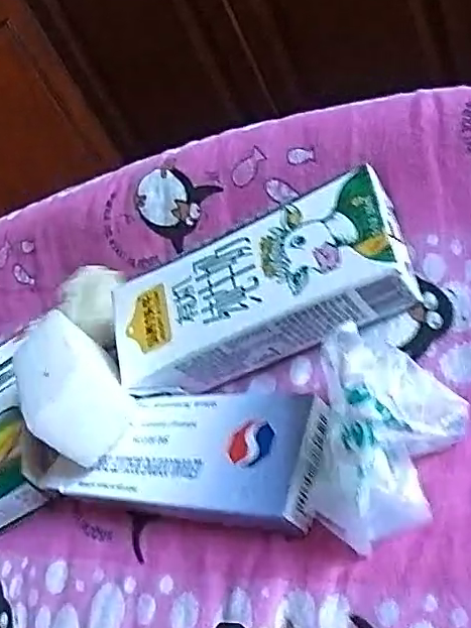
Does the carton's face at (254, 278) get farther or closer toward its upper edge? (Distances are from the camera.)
Farther.
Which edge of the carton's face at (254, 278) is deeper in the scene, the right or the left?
The left edge.
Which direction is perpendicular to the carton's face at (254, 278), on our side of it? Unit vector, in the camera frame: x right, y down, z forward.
x=-0.50, y=-0.28, z=-0.82
